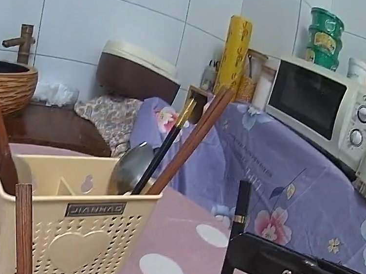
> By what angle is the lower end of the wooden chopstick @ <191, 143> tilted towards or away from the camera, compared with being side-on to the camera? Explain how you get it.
Ends: lower <150, 196>; upper <229, 89>
Axis, upper to lower (right, down, forward): x=-0.62, y=0.78, z=-0.07
Result: 5° towards.
